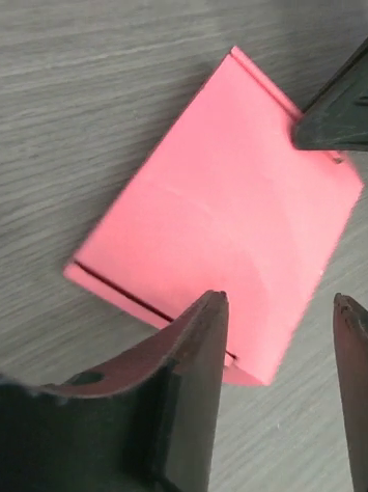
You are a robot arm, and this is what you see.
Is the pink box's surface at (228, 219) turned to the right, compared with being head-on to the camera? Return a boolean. True
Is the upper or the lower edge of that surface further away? Upper
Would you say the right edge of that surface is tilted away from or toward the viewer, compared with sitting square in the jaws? Away
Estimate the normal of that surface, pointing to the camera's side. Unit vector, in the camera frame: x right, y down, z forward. x=0.32, y=-0.08, z=-0.94
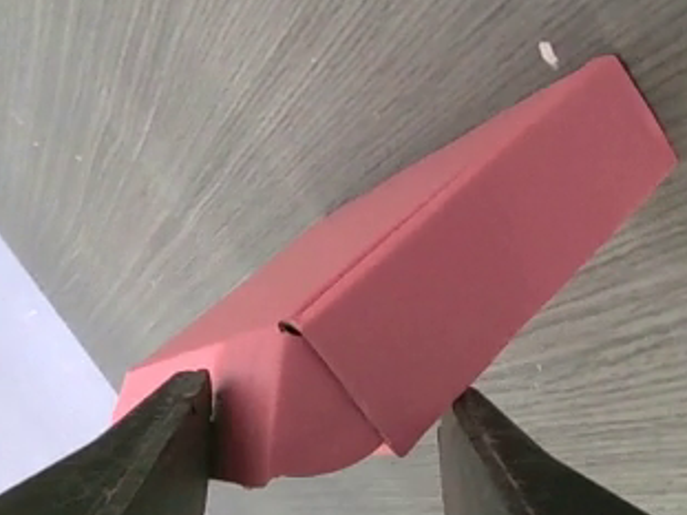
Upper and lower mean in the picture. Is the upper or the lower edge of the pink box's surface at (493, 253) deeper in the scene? Upper
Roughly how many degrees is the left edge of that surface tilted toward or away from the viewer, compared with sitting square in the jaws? 25 deg toward
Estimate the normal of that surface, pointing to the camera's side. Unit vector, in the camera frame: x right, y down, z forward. x=0.42, y=-0.12, z=-0.90
